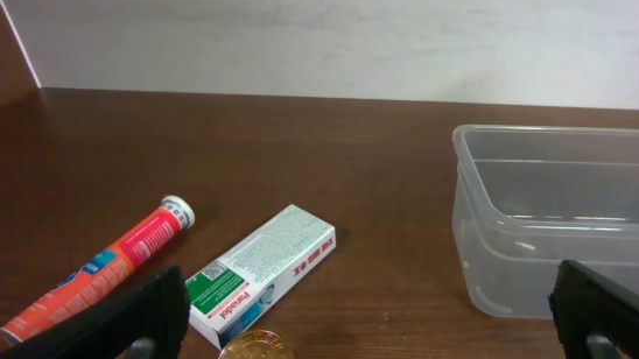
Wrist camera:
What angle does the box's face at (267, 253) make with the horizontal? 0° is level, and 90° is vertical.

1°.

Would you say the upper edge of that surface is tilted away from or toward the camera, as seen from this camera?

Away from the camera.

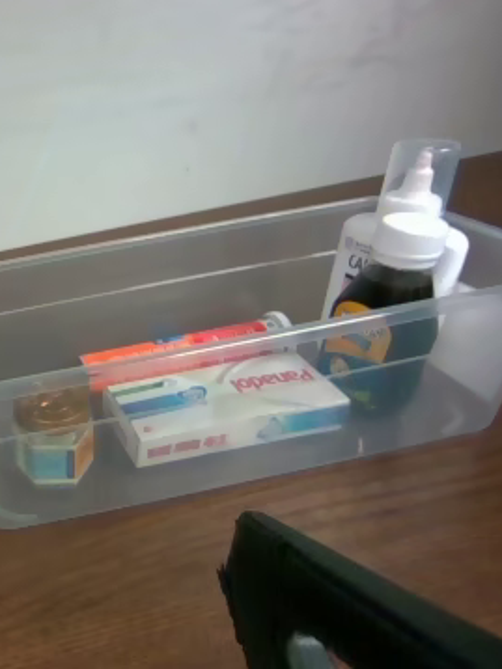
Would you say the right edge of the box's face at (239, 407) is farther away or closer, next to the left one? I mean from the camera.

Farther away.

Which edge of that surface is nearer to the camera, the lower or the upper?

The upper edge.

